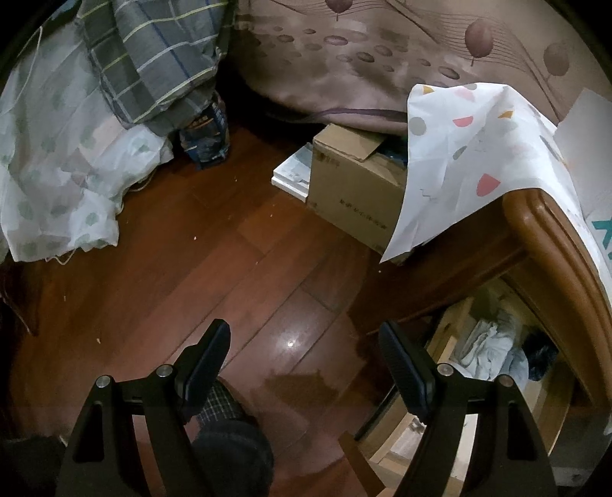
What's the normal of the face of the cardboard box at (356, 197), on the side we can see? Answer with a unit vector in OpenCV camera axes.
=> x=-0.57, y=0.72, z=-0.40
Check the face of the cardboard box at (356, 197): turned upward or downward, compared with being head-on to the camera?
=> Downward.
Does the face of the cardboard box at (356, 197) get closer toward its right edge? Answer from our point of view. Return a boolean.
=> True
